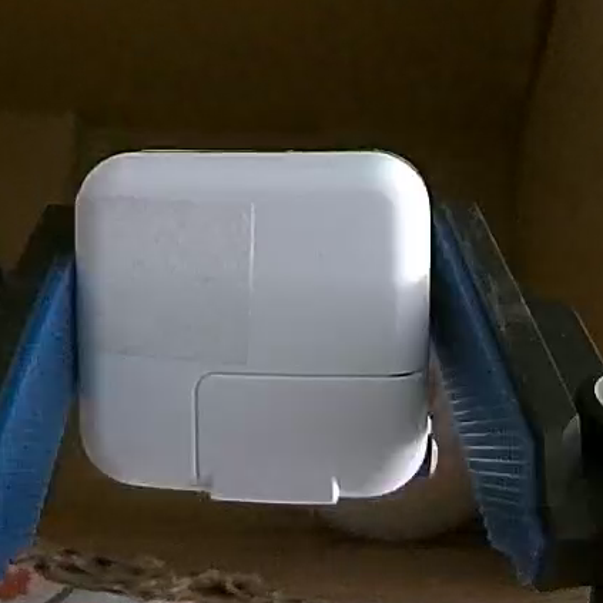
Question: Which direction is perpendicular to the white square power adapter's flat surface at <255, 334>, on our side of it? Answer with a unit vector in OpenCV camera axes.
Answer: [-0.04, 0.03, -1.00]

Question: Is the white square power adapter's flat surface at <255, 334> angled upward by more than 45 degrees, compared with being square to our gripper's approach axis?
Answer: No.

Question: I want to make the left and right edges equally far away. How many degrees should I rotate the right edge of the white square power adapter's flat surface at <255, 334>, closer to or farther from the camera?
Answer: Turn it farther from the camera by 5 degrees.

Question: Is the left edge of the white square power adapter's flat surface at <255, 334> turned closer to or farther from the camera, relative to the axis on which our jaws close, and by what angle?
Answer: Farther from the camera by 6 degrees.

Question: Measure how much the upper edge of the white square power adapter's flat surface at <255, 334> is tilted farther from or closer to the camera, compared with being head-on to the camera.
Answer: Closer to the camera by 4 degrees.

